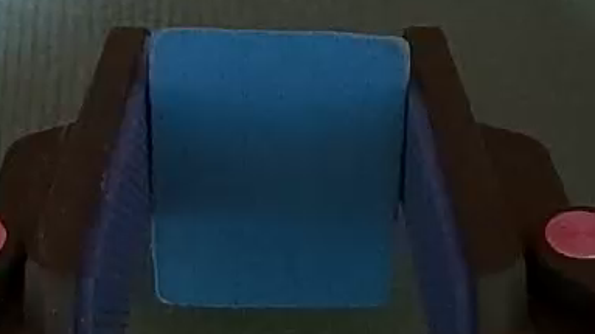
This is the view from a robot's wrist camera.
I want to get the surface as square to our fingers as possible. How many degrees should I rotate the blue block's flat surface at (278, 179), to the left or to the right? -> Turn it 1° right
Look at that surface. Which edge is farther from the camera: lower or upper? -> Lower
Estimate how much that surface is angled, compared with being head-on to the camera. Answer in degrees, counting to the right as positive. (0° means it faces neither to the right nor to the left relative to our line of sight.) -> -1
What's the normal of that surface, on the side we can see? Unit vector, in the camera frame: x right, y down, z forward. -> (0.01, 0.53, -0.85)
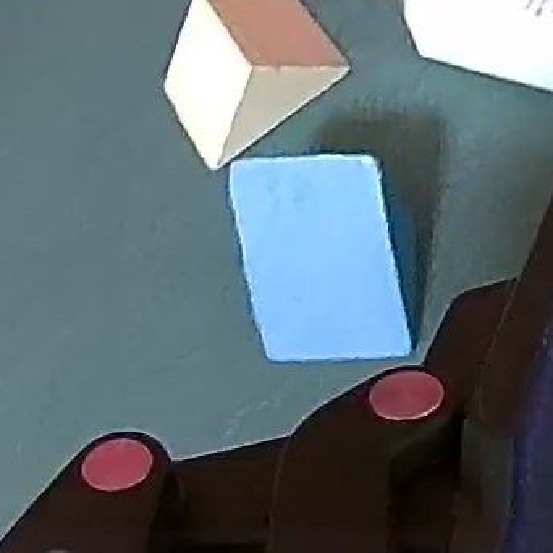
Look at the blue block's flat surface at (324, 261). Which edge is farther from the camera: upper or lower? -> Lower
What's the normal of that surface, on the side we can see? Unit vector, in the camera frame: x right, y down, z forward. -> (-0.35, 0.36, -0.87)
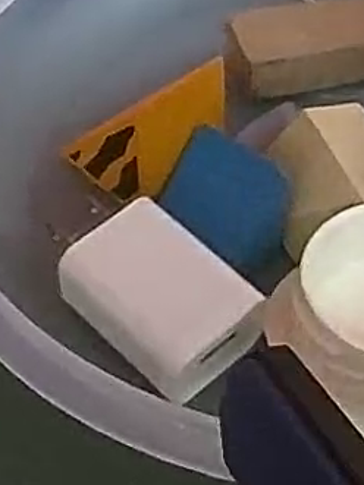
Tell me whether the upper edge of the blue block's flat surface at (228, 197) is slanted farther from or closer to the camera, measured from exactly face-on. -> Farther
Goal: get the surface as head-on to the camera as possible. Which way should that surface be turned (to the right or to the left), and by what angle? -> Turn it 18° right
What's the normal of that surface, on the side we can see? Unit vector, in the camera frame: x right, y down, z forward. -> (-0.34, -0.25, -0.91)
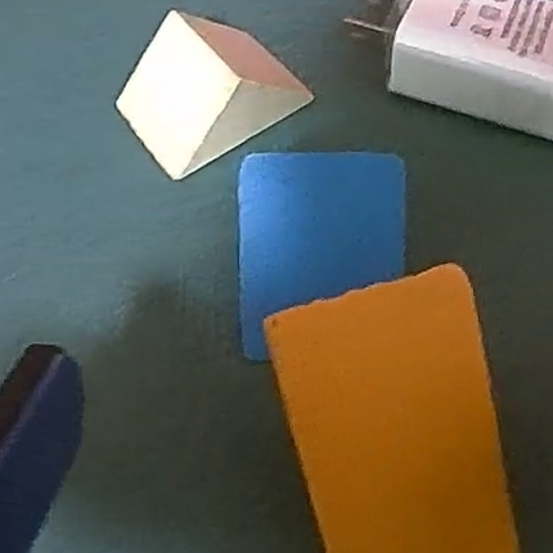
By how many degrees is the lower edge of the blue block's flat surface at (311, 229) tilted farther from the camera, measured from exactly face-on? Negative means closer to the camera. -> 5
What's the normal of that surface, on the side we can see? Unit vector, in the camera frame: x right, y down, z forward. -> (-0.07, 0.15, -0.99)
